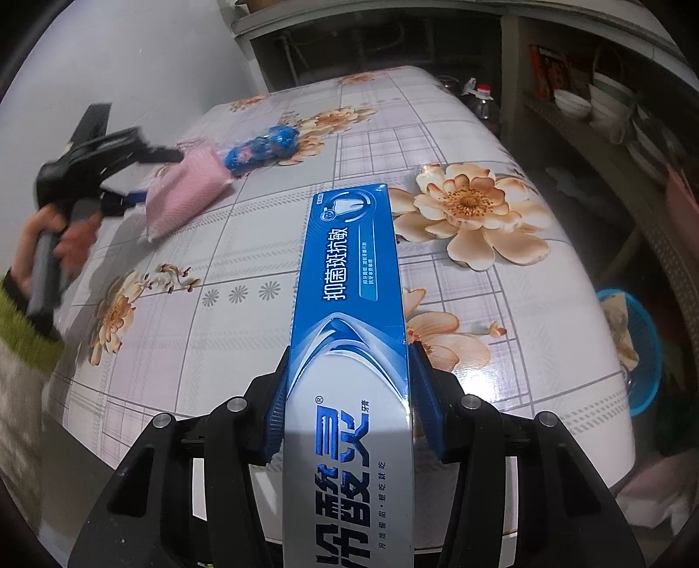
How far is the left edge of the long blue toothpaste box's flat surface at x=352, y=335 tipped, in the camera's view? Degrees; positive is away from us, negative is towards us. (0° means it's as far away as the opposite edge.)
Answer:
10
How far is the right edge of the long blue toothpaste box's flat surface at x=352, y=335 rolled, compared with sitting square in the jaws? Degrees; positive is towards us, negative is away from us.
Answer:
9
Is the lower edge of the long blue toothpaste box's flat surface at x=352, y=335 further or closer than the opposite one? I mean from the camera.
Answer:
Closer.
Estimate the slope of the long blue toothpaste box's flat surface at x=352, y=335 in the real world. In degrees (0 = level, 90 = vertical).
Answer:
3°.
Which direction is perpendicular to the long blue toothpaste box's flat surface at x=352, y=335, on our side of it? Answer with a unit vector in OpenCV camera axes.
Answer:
[-0.17, -0.54, -0.83]
